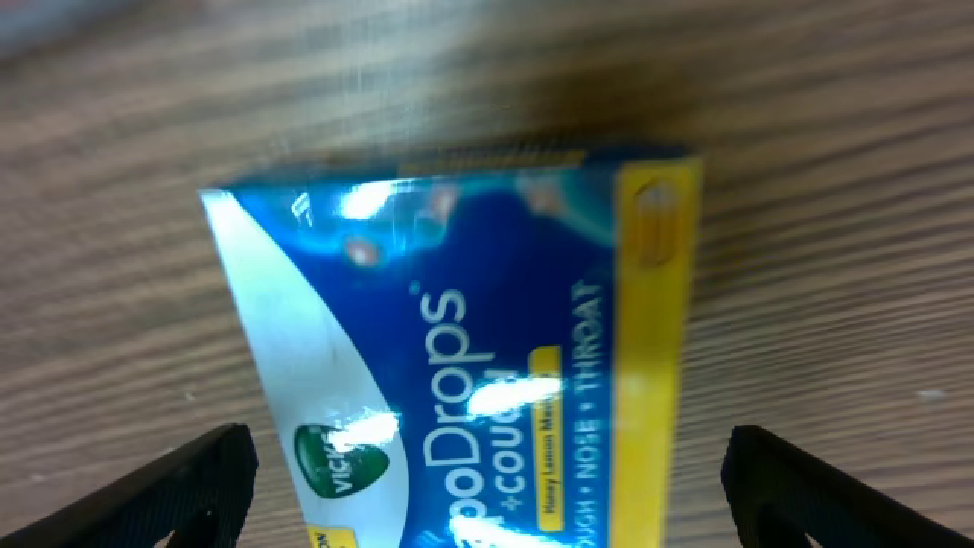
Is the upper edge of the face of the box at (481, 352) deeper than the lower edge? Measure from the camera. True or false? False.
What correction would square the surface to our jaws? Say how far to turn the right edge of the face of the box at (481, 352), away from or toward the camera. Turn it away from the camera by 1°.
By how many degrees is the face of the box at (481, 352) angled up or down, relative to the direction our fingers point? Up by 3°.
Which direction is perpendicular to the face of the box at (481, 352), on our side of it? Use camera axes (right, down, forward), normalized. [-0.01, 0.38, -0.93]
